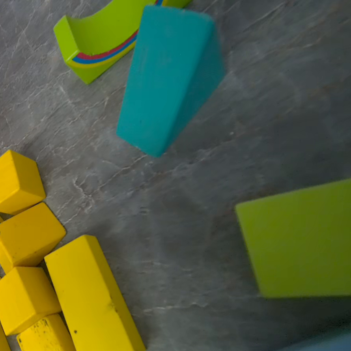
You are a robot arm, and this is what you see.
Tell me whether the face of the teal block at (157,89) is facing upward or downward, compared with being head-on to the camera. down
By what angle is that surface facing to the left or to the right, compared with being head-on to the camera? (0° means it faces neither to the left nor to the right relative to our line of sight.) left by 36 degrees
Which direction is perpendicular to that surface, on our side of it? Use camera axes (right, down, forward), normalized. [-0.55, 0.39, -0.74]
